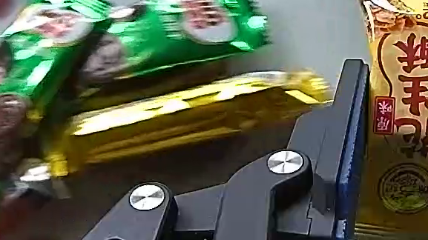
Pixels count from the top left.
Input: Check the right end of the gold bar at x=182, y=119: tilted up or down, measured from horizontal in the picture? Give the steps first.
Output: Ends: right x=326, y=80; left x=39, y=149
Result: Up
